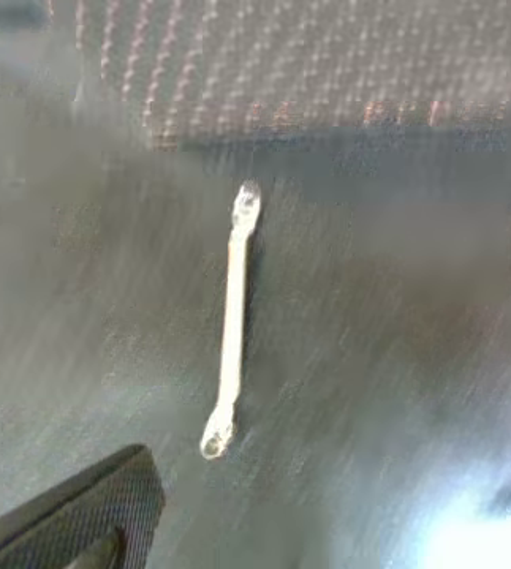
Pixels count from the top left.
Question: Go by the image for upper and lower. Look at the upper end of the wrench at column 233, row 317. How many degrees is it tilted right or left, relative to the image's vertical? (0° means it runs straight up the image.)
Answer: Right by 5°.

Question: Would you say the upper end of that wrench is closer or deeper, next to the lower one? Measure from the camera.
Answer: Deeper.

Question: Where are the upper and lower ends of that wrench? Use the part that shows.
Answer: column 246, row 180 and column 221, row 459

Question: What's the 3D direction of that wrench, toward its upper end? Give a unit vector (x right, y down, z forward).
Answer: (0.08, -0.96, 0.25)

